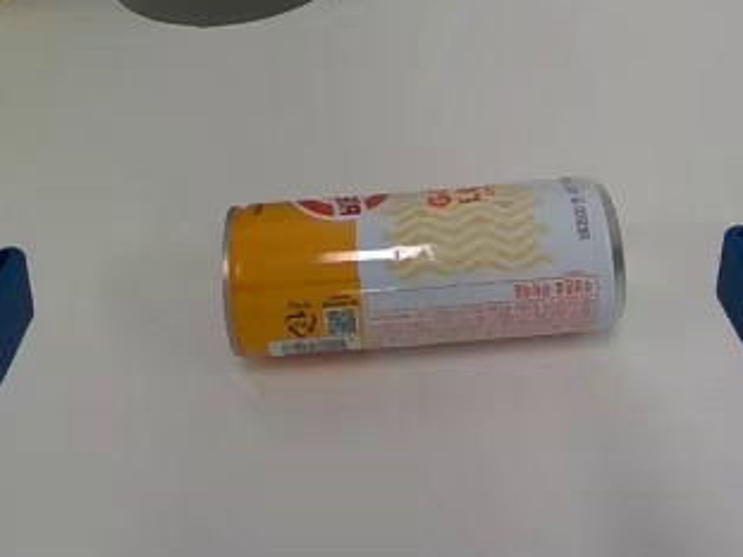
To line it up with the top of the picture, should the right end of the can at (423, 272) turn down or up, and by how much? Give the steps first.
Ends: right (623, 253); left (224, 290)
Result: turn it down by 5°
